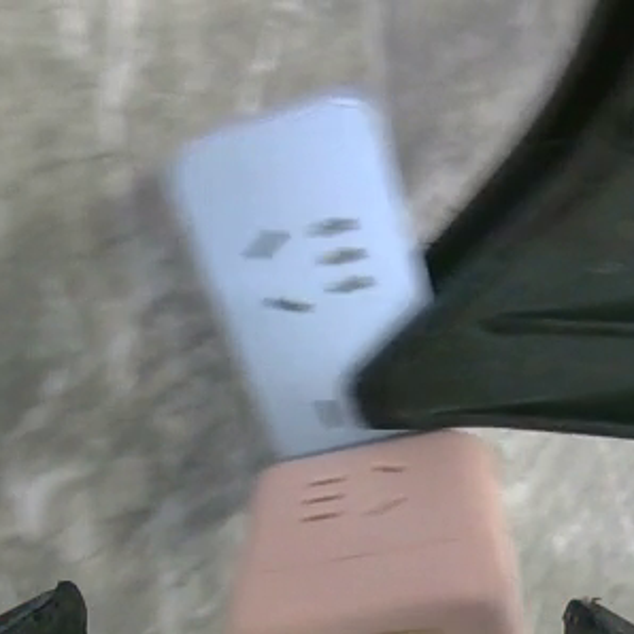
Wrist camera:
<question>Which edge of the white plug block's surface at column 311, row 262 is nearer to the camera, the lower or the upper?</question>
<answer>the upper edge</answer>
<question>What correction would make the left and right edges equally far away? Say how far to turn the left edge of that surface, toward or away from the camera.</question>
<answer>turn it toward the camera by 1°</answer>
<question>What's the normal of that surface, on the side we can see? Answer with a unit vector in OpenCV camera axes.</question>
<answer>x=-0.02, y=0.31, z=-0.95</answer>
